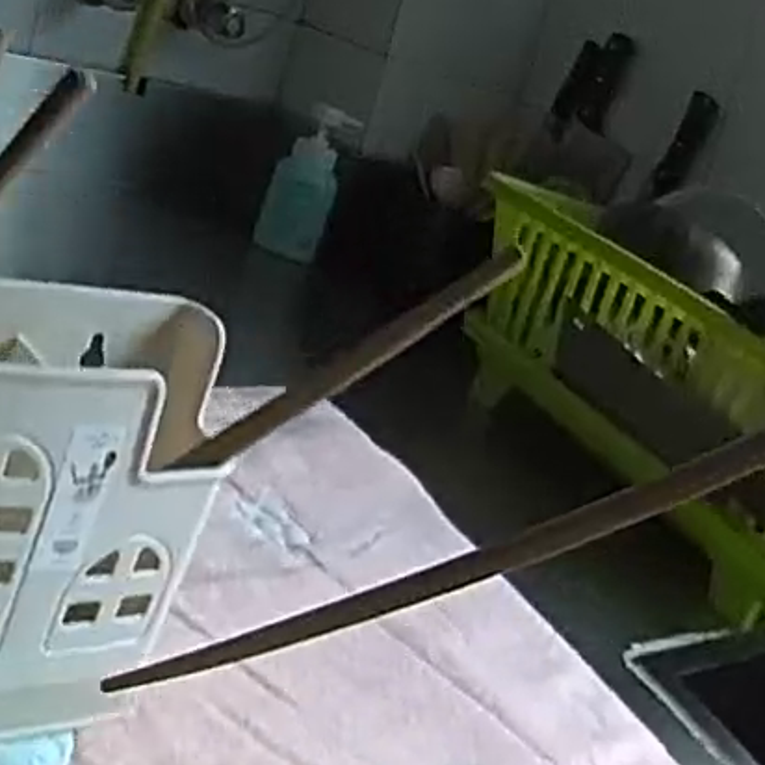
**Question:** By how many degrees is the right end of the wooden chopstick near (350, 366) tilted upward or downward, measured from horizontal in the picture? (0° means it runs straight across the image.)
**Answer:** Upward by 32°

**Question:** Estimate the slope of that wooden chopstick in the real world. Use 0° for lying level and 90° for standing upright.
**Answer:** 54°

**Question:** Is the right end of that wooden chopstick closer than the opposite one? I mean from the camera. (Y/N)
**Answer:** Y

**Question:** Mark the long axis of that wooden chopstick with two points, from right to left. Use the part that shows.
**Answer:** (520, 255) and (176, 474)

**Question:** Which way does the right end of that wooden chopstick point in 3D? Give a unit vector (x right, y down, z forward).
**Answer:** x=0.85, y=-0.51, z=-0.15

